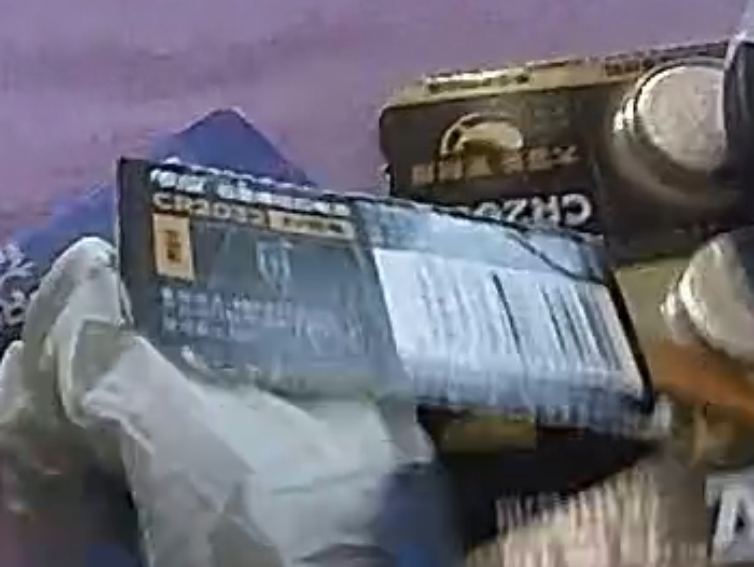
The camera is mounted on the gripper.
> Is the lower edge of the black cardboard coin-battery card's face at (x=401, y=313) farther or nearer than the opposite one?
Nearer.
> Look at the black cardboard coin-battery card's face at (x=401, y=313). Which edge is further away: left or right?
The right edge.
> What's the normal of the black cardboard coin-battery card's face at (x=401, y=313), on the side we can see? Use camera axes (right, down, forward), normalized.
x=0.42, y=-0.62, z=-0.66
